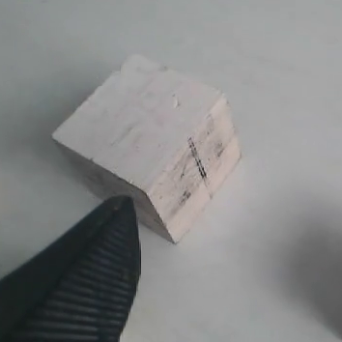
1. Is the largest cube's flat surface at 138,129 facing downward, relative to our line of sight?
nope
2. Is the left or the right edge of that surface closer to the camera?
right
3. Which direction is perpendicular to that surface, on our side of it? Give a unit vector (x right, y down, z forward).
[-0.24, -0.48, -0.84]
